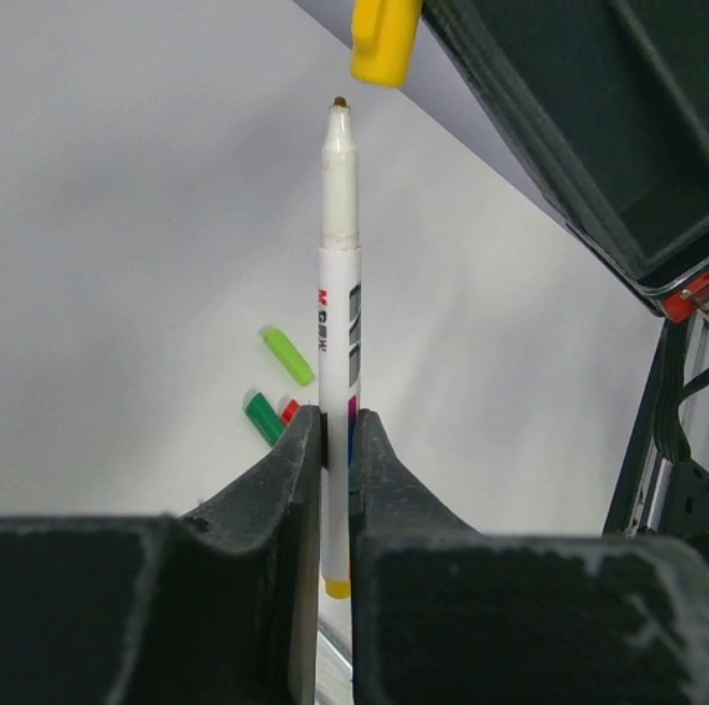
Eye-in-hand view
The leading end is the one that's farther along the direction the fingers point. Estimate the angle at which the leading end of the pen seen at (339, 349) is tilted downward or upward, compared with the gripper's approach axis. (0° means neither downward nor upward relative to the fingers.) 56 degrees up
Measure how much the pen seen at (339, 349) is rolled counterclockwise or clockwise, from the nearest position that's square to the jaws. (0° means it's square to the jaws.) 3 degrees CW
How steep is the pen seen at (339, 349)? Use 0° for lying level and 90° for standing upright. 40 degrees
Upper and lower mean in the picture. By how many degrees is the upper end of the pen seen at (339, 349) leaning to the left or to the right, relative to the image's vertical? 1 degree right
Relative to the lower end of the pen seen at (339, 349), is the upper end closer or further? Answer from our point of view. closer
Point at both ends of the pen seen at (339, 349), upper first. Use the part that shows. (344, 97) and (334, 600)
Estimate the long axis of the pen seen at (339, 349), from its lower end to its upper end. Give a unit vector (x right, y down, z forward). (0.03, -0.96, -0.27)
